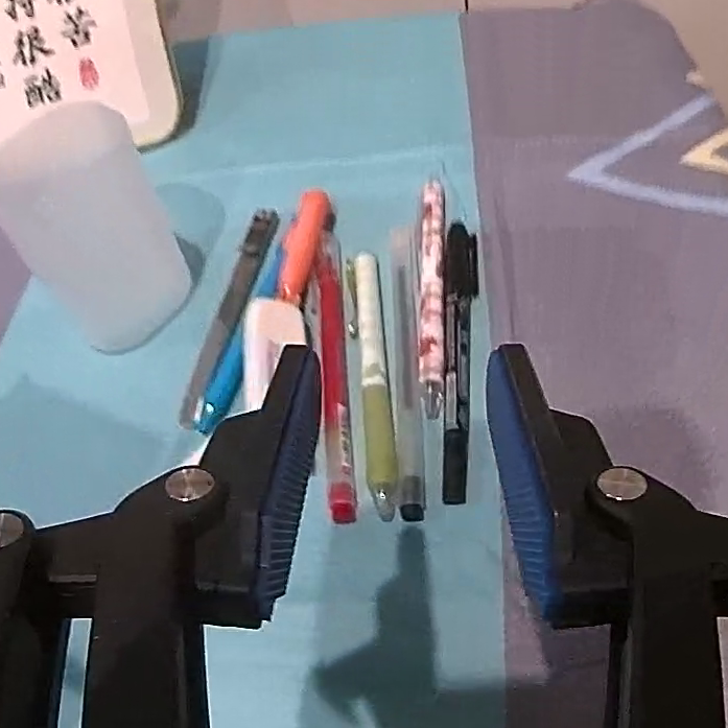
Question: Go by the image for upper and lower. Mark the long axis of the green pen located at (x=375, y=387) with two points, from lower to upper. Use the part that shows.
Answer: (x=385, y=520) and (x=366, y=252)

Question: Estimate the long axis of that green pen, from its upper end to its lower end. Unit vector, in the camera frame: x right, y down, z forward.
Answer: [0.05, 0.82, -0.57]

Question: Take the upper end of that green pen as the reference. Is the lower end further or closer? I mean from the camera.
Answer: closer

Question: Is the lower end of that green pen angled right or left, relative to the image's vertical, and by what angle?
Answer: 4 degrees right

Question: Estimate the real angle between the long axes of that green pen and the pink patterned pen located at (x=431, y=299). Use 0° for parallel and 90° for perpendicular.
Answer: 7 degrees

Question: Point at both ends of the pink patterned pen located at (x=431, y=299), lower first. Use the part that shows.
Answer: (x=430, y=419) and (x=432, y=179)

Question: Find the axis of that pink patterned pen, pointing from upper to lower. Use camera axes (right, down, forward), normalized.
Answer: [-0.07, 0.84, -0.54]

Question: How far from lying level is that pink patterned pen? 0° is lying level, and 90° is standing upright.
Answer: 1 degree

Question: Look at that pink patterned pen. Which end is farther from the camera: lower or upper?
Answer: the upper end

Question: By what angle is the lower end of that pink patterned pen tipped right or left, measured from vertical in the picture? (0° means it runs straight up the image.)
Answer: 0 degrees

